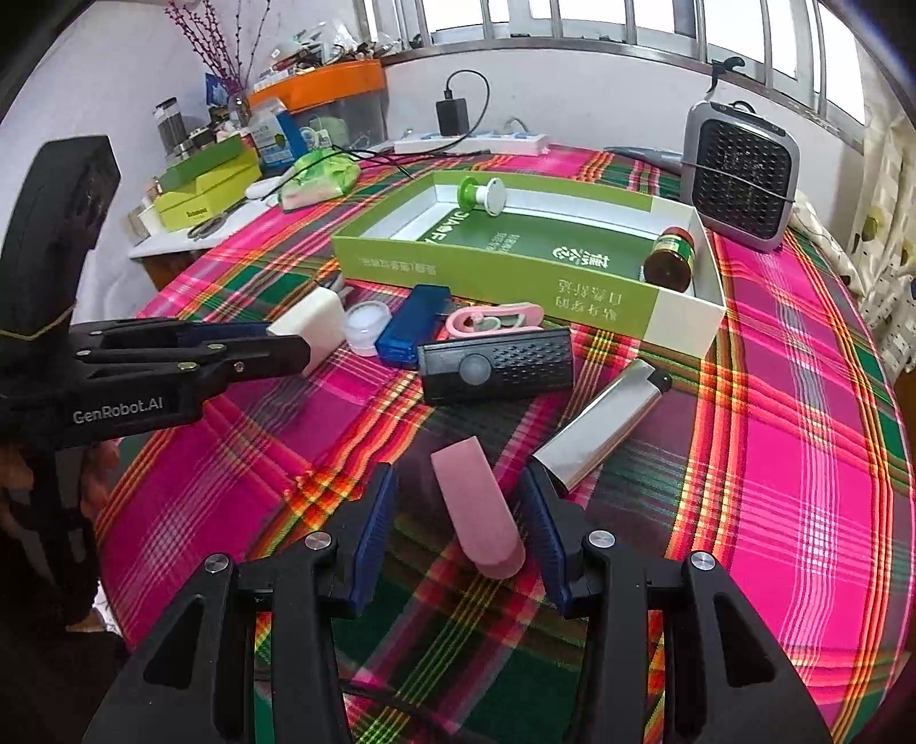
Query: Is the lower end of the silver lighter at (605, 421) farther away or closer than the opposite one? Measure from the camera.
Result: Closer
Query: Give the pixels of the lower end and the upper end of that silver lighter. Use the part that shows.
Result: (548, 475) and (658, 364)
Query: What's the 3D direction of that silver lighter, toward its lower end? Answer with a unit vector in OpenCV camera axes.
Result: x=-0.78, y=0.53, z=-0.32
